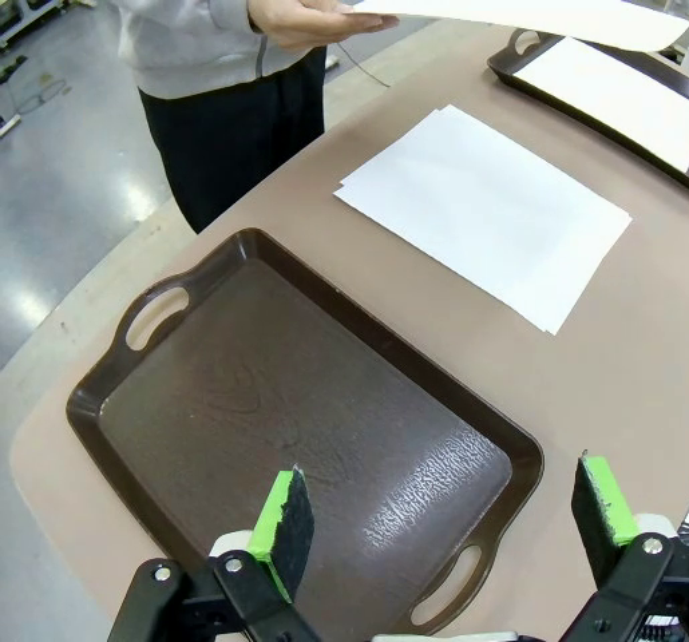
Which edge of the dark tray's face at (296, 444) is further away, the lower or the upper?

The upper edge.

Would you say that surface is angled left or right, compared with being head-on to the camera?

Left.

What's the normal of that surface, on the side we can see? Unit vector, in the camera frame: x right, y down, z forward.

(-0.10, -0.45, -0.89)

